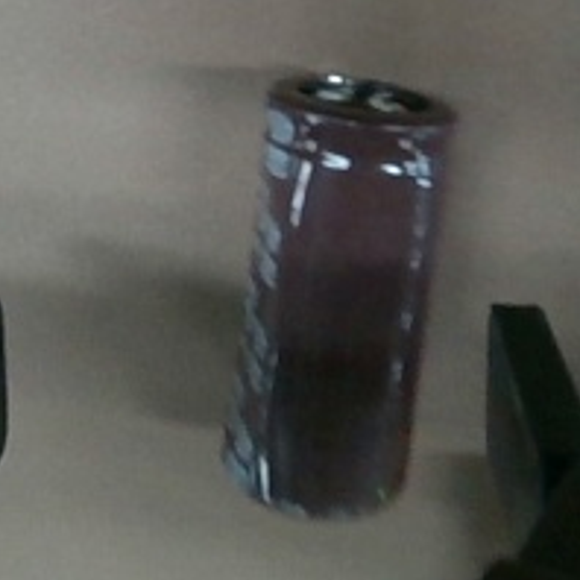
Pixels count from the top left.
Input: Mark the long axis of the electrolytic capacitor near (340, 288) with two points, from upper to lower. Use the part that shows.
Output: (365, 78) and (314, 517)
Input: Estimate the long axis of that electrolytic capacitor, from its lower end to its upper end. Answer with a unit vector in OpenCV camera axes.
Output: x=0.10, y=-0.93, z=-0.36
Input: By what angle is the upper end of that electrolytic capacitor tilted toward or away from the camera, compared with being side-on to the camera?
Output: 21° toward
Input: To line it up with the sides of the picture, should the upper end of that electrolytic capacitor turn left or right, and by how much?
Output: turn it 7° left
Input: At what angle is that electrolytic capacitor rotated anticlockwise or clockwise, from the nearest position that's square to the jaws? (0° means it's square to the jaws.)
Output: 7° clockwise
